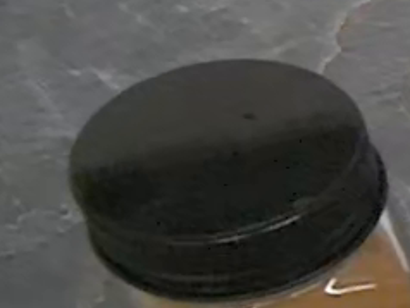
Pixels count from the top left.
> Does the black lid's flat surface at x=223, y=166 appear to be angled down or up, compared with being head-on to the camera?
Up.
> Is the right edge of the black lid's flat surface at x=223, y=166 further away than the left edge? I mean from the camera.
No.
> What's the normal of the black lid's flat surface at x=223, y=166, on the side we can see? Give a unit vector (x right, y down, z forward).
x=-0.27, y=-0.62, z=-0.73
